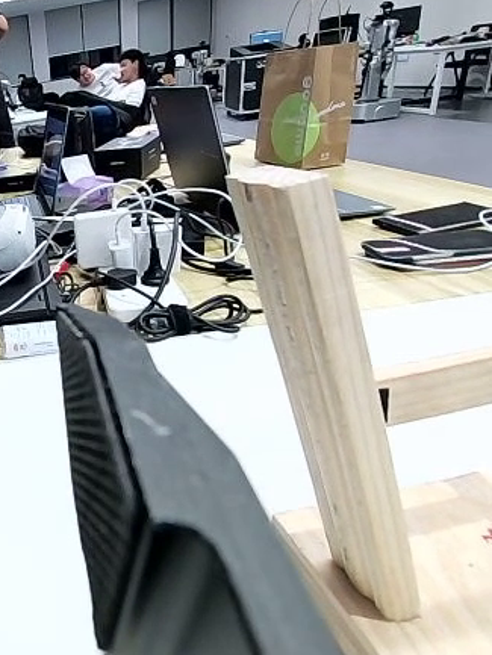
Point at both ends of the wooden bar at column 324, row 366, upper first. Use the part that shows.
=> column 267, row 160 and column 389, row 619
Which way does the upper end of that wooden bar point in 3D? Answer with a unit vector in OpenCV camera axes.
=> [-0.23, -0.87, -0.44]
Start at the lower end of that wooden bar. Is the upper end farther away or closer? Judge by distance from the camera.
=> closer
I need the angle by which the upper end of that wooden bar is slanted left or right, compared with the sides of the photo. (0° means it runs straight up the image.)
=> 15 degrees left
